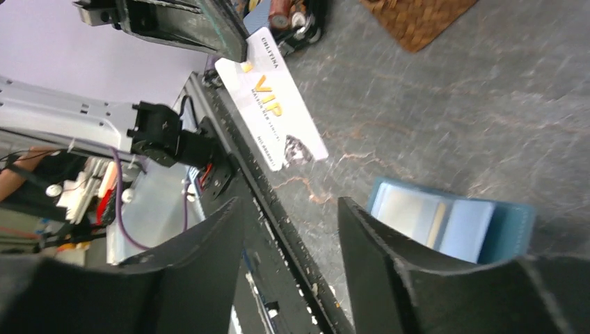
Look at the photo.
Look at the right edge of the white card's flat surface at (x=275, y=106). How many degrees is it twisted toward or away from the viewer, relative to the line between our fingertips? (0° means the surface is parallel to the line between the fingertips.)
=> 25 deg toward the viewer
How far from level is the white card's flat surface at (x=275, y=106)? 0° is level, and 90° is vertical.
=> 43 deg
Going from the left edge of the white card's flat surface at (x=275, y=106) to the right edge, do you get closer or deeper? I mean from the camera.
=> closer
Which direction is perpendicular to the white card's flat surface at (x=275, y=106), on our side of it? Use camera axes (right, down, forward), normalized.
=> x=-0.43, y=0.42, z=-0.80
